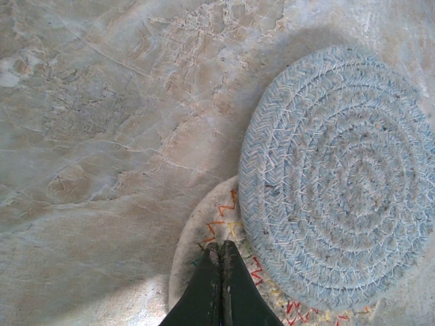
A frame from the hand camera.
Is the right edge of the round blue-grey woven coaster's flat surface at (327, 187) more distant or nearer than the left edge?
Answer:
More distant
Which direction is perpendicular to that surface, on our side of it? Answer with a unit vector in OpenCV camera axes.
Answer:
x=0.39, y=0.00, z=-0.92
